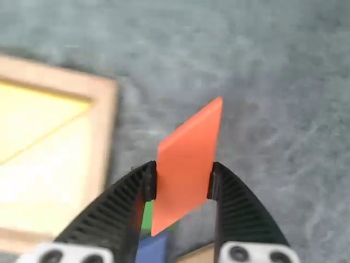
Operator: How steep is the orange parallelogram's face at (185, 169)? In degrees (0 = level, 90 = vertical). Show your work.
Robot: Normal (right, down, forward): (-0.03, 0.38, -0.92)
Up: (0.05, 0.27, -0.96)
Result: 8 degrees.
